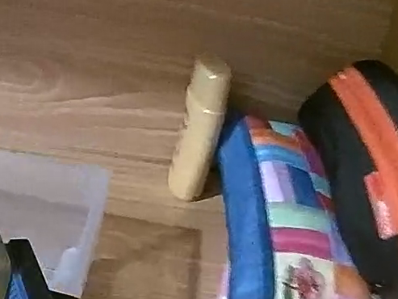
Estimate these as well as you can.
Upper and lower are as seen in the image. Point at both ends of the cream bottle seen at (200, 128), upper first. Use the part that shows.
(215, 57) and (181, 199)
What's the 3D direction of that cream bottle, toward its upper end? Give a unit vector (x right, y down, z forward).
(0.23, -0.82, -0.53)
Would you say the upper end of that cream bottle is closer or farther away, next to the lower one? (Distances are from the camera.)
Closer.
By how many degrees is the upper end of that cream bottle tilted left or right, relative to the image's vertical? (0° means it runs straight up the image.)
Right by 14°.
